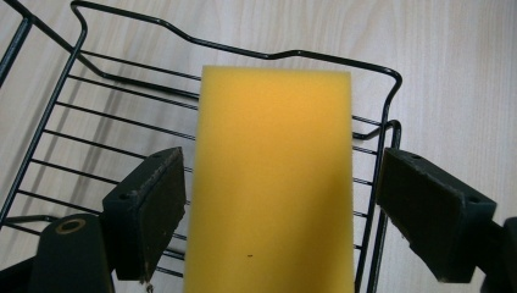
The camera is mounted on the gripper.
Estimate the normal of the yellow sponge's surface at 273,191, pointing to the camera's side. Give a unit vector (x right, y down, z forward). (0.01, -0.20, -0.98)
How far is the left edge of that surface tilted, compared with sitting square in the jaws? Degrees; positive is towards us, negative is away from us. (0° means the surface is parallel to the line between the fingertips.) 0
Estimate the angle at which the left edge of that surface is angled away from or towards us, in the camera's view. towards by 4°
